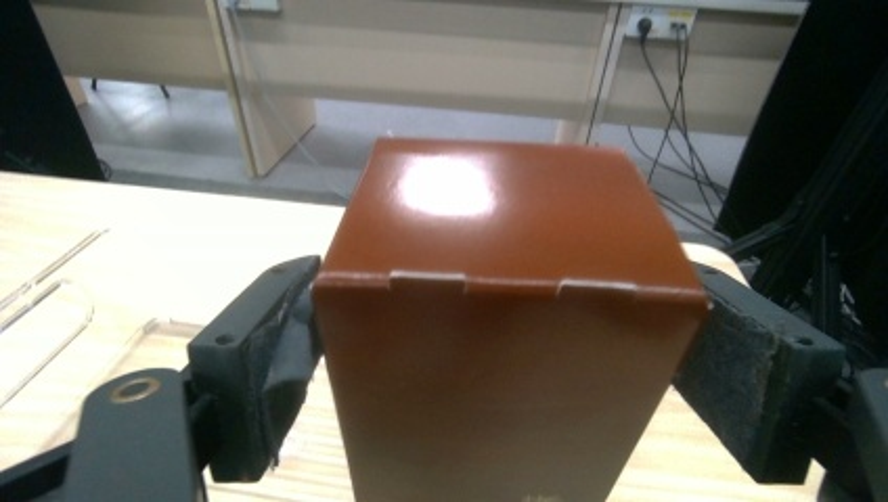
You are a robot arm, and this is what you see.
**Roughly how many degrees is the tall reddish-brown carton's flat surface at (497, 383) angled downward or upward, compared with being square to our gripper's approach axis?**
20 degrees down.

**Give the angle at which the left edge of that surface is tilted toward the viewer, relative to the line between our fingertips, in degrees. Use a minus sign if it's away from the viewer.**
-3

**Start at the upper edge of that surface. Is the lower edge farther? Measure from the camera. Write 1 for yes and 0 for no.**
1

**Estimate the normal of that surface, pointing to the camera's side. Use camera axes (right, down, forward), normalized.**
(-0.05, 0.61, -0.79)

